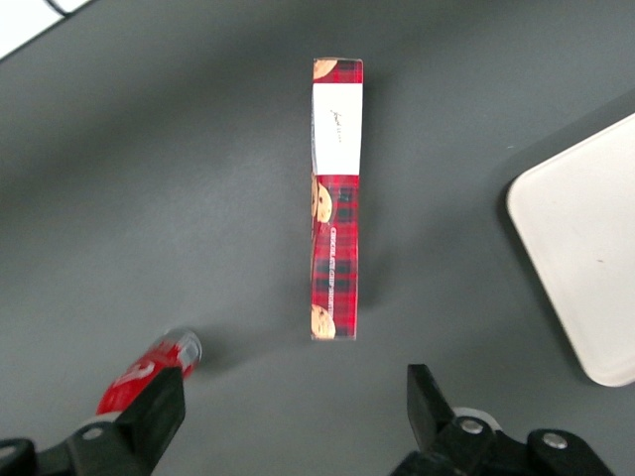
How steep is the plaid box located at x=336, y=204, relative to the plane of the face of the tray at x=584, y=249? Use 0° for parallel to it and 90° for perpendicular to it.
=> 1°
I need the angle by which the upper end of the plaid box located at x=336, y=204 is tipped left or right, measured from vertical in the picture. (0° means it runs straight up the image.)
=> Right by 1°
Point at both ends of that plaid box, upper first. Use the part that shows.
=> x=339, y=59 and x=332, y=340
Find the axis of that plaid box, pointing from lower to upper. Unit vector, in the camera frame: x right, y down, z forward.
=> (0.02, -1.00, -0.09)
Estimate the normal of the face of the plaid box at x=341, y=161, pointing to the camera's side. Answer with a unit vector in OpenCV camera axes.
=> (0.01, 0.08, -1.00)
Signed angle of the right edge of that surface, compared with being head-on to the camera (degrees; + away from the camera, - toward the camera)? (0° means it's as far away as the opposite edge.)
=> 4
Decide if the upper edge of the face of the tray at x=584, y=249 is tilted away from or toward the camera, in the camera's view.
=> Toward the camera
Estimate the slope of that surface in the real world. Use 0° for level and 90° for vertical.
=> 1°
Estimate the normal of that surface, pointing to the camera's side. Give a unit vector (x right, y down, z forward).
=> (0.00, 0.11, -0.99)
